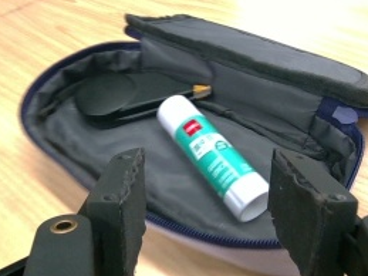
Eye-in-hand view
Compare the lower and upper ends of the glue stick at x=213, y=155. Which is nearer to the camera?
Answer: lower
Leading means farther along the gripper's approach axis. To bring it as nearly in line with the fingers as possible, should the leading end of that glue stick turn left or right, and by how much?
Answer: turn it right by 33 degrees
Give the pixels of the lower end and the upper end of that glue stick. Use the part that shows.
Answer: x=263, y=212 and x=165, y=100
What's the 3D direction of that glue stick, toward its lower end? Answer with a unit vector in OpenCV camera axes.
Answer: (0.50, 0.60, -0.62)
